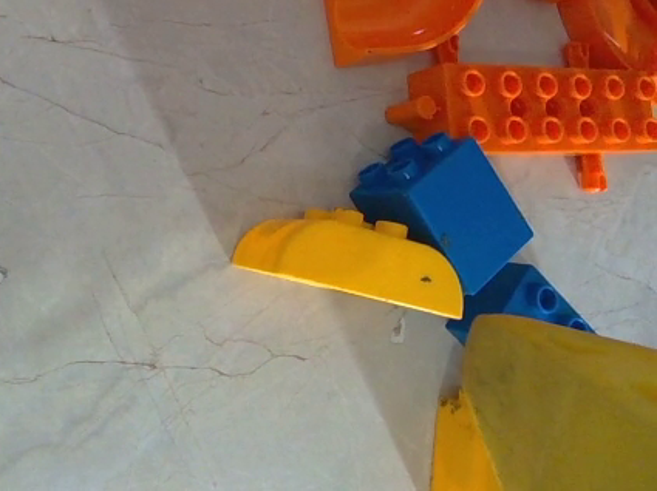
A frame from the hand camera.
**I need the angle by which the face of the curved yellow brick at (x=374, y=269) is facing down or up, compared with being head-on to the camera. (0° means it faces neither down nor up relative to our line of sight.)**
Down by 4°

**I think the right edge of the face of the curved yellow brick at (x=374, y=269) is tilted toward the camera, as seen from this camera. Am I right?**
No

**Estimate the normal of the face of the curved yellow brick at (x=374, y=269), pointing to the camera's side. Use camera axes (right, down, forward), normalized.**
[0.52, 0.04, -0.85]

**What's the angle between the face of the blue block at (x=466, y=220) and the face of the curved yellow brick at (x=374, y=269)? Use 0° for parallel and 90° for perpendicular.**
1°

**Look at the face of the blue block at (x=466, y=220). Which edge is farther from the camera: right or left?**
The right edge

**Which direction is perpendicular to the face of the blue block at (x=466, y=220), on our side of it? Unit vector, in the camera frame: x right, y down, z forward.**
[0.51, 0.03, -0.86]

